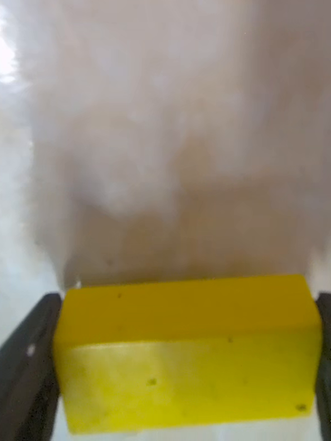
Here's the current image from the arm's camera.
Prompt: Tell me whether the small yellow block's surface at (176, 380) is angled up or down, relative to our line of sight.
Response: Down

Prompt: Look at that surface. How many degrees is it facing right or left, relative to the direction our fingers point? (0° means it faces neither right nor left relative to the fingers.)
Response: 2° right

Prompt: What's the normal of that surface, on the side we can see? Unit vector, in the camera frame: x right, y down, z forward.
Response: x=-0.01, y=0.58, z=-0.81

